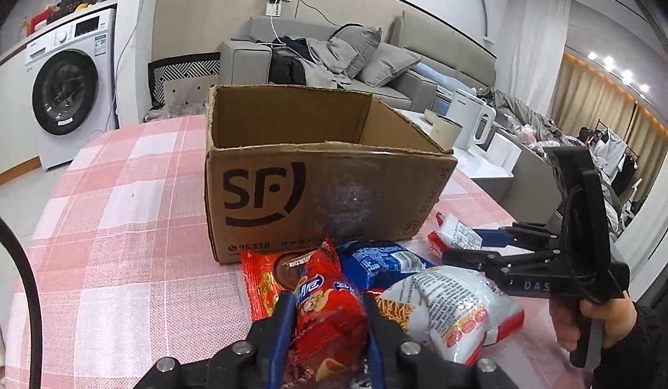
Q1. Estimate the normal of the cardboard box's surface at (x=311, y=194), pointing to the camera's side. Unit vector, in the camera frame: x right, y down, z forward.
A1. x=0.36, y=0.60, z=-0.72

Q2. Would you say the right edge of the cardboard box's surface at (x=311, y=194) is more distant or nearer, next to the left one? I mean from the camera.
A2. more distant

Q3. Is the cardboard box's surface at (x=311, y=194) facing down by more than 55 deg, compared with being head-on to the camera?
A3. nope

